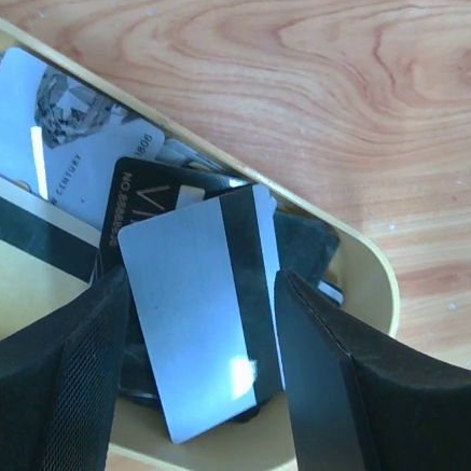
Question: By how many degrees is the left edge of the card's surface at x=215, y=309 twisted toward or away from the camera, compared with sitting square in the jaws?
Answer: 17 degrees toward

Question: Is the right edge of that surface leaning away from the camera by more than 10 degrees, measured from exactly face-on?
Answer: yes

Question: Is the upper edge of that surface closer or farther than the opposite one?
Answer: closer

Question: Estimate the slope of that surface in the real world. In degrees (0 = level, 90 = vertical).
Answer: 6 degrees

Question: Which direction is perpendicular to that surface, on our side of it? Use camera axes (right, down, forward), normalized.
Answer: [0.33, 0.25, -0.91]

